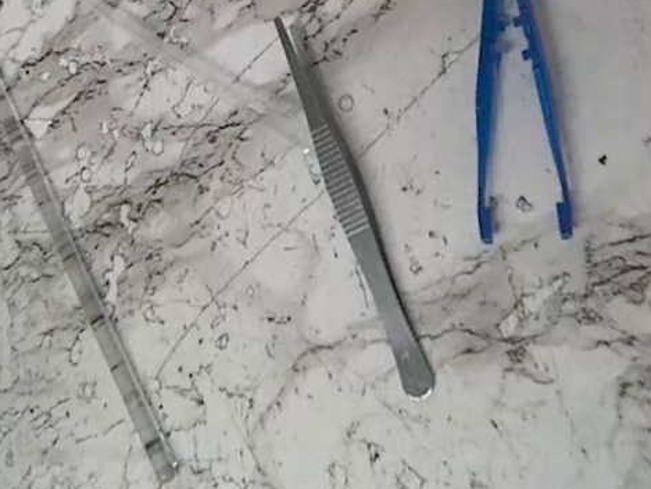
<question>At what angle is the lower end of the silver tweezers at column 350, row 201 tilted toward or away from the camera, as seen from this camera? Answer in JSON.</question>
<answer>{"direction": "toward", "degrees": 7}</answer>
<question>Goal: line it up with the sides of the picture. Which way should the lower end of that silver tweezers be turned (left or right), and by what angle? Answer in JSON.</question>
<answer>{"turn": "left", "degrees": 20}</answer>
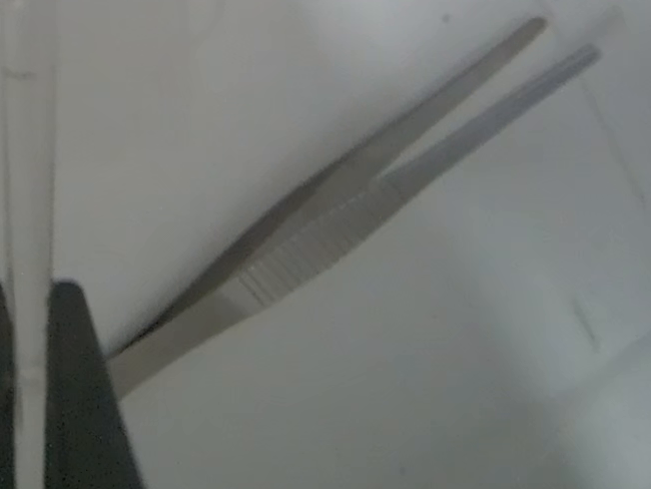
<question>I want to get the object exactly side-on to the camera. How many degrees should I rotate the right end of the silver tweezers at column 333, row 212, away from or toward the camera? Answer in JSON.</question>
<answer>{"turn": "away", "degrees": 7}</answer>
